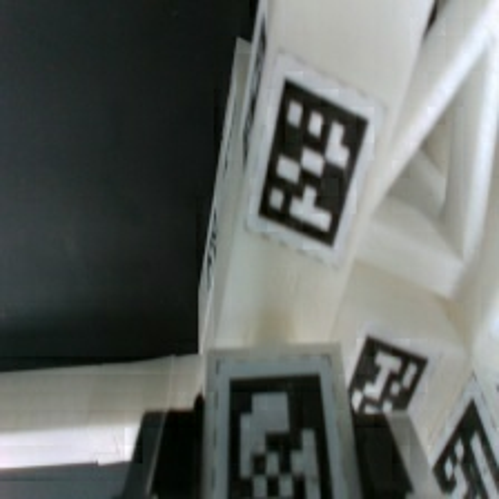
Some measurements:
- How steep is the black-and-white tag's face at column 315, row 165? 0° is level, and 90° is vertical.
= 1 deg
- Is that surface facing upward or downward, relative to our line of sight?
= down
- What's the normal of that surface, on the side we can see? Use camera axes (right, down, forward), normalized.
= [-0.02, 0.59, -0.80]
